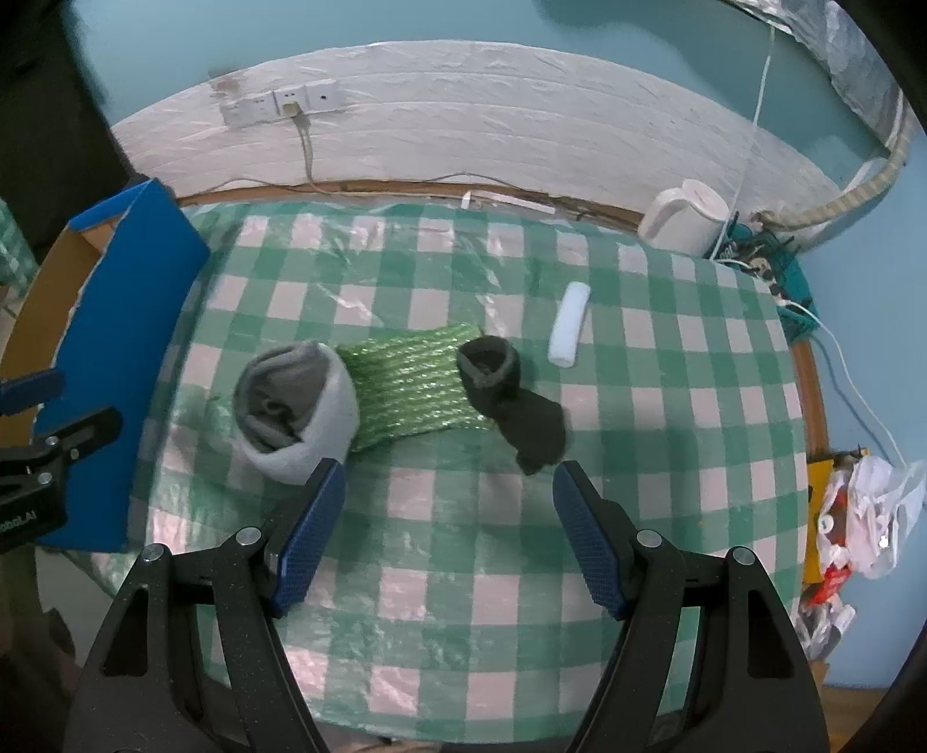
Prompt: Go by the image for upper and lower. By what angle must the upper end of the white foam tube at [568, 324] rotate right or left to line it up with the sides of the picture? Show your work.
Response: Ends: upper [579, 281]; lower [557, 366]
Result: Turn it 14° left

